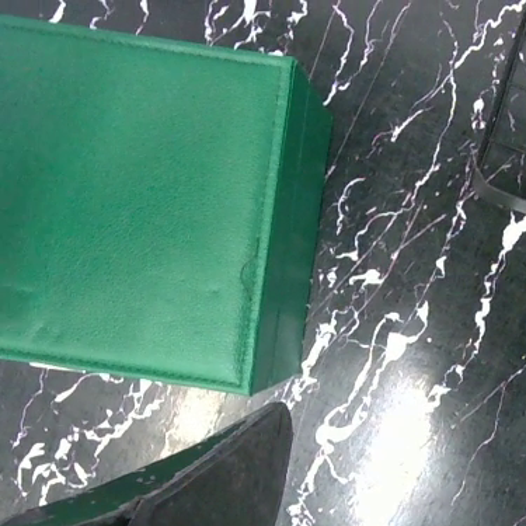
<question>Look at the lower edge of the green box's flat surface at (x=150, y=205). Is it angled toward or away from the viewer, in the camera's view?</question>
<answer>Toward.</answer>
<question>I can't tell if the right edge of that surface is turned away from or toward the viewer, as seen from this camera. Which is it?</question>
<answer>Toward.</answer>
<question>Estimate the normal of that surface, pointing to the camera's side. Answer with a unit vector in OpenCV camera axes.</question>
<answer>[-0.32, -0.07, -0.94]</answer>
